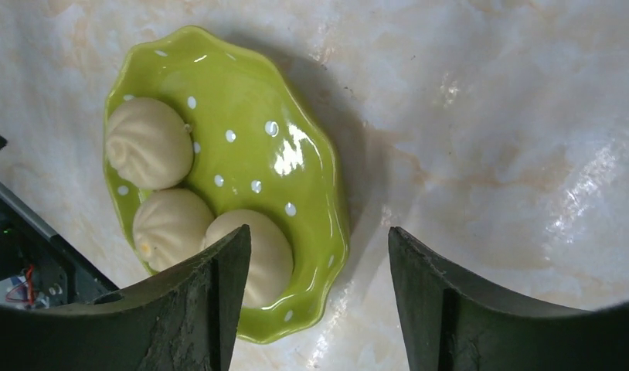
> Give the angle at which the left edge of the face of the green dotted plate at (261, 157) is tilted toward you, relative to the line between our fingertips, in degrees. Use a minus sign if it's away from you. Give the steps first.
Normal (right, down, forward): (-0.50, 0.27, -0.82)
Line between the fingertips: (1.00, 0.01, -0.03)
Result: -28
